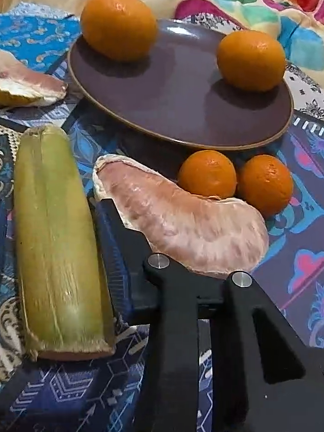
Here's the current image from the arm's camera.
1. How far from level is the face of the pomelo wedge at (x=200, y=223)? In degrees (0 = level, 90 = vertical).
7 degrees
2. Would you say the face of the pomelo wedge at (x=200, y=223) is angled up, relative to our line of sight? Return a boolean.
true
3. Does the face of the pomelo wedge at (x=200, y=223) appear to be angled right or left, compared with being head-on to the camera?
right
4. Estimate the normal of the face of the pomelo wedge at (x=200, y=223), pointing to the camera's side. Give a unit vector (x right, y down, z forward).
x=0.34, y=-0.52, z=-0.78
